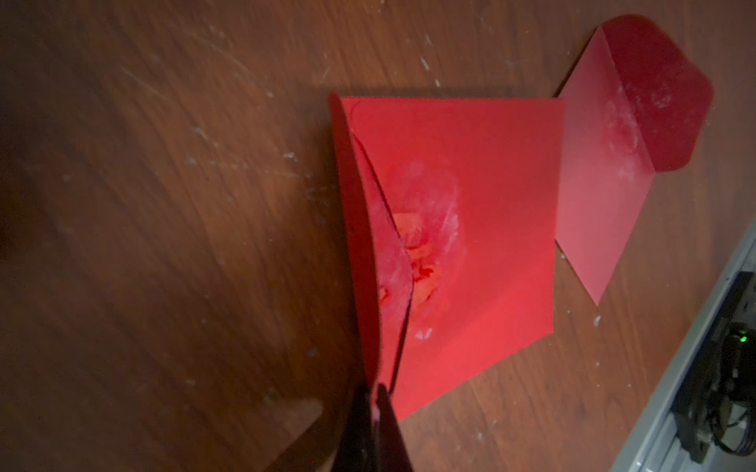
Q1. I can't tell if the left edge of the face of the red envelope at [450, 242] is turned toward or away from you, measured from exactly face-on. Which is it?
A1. toward

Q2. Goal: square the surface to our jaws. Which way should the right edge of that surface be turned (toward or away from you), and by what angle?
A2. turn it toward me by 28 deg

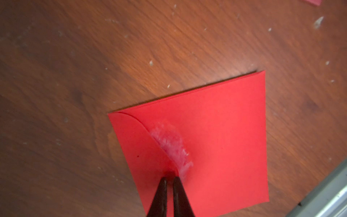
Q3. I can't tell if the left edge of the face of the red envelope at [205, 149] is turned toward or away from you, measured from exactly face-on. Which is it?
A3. toward

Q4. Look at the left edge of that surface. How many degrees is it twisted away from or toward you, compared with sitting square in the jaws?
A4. toward by 5 deg

